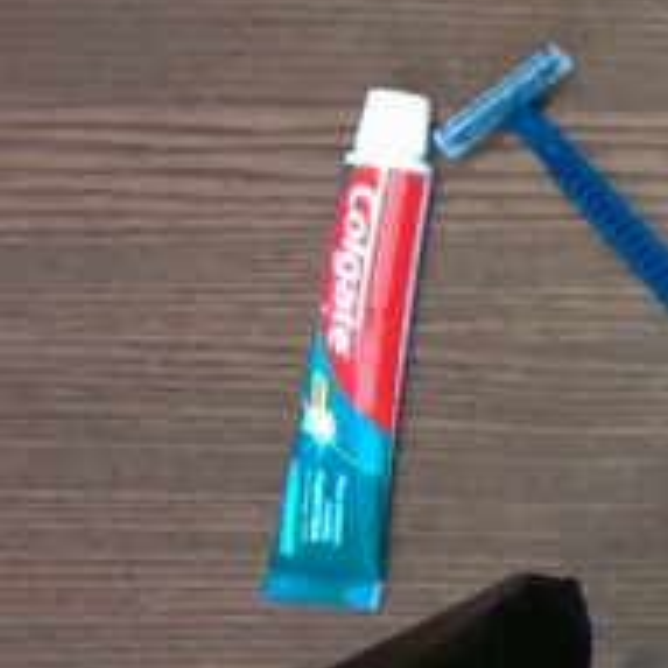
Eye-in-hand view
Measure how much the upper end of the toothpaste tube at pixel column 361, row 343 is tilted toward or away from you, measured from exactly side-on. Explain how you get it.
Ends: upper column 397, row 92; lower column 324, row 608
Axis, lower to upper (right, down, forward): (0.10, -0.99, -0.05)
Result: Toward by 3 degrees.

